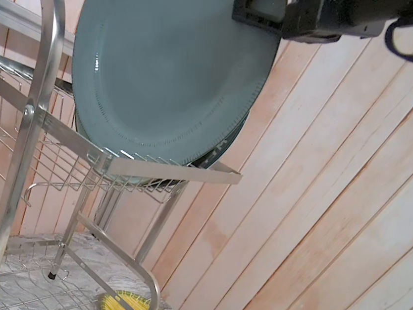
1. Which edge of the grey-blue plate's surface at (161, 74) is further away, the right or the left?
the left edge
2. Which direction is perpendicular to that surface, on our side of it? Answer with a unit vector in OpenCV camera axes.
(-0.21, -0.05, -0.98)
